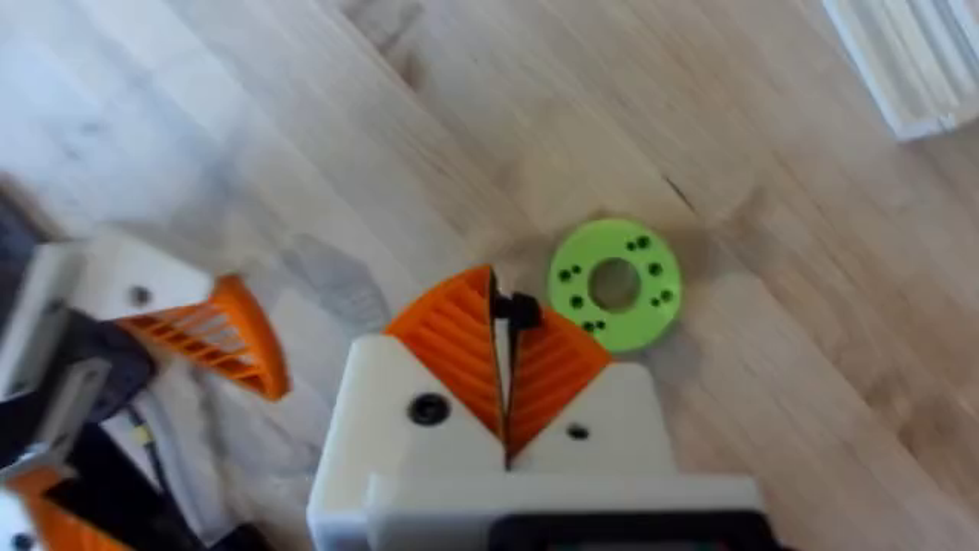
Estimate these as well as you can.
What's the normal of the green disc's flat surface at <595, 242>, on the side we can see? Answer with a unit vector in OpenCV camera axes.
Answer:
(-0.11, 0.08, -0.99)
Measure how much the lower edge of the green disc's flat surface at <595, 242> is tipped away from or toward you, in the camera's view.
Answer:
1° away
